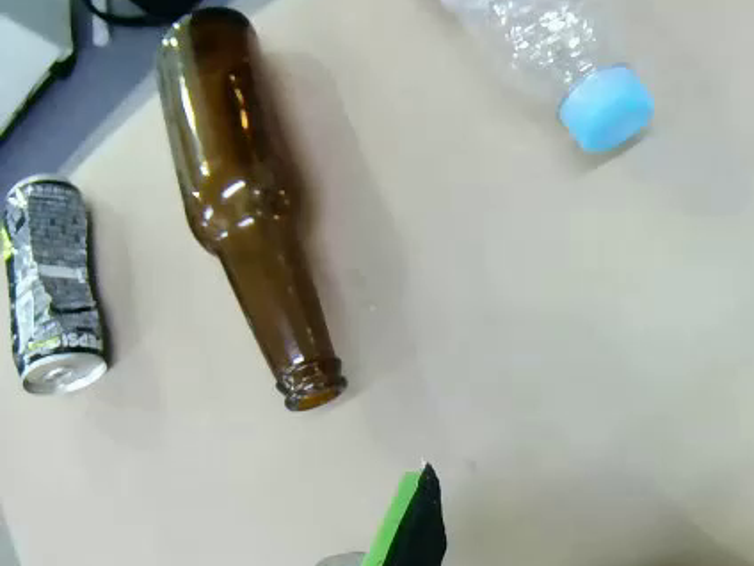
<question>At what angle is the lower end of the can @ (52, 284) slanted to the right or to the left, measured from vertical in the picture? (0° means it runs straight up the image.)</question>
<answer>Right by 4°.</answer>
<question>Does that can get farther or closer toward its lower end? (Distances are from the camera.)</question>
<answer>Closer.</answer>
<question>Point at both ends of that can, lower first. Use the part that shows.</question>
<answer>(64, 392) and (50, 175)</answer>
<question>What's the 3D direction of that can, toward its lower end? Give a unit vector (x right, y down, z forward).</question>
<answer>(0.27, 0.89, -0.36)</answer>
